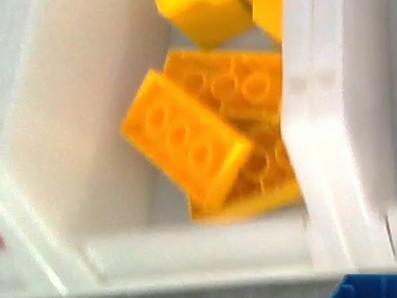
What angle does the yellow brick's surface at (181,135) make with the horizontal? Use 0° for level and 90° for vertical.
19°
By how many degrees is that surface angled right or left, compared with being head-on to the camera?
left by 49°
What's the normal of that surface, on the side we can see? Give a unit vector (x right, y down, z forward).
[-0.73, -0.08, -0.68]
